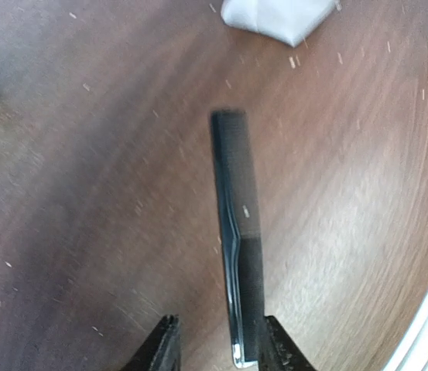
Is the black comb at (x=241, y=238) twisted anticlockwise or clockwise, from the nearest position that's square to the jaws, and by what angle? 6° anticlockwise
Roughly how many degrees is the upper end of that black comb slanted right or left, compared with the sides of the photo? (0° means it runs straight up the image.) 5° left
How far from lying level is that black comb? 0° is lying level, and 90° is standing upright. 0°
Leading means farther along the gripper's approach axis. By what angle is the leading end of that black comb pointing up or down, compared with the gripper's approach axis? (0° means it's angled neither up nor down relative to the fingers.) 56° up
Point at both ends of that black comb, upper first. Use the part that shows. (x=228, y=109) and (x=249, y=367)
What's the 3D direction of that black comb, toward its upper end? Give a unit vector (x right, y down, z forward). (-0.07, -0.98, 0.20)
